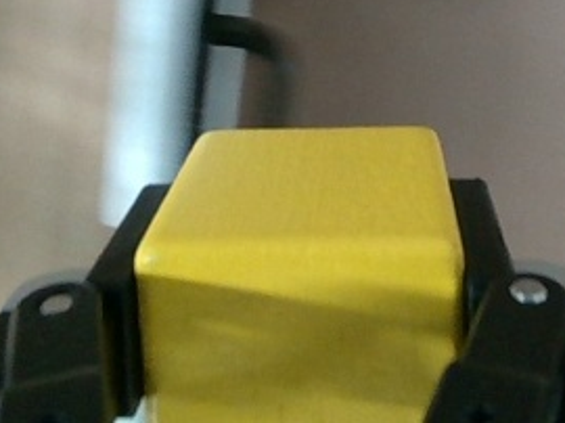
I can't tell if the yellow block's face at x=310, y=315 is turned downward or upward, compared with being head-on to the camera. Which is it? Down
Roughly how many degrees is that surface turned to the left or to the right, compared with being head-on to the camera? Left by 8°
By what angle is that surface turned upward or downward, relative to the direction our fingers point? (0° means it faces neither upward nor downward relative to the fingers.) Down by 13°
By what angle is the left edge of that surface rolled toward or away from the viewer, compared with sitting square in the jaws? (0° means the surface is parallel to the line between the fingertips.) Away by 4°
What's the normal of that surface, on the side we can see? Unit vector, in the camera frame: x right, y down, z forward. [-0.14, 0.63, -0.77]
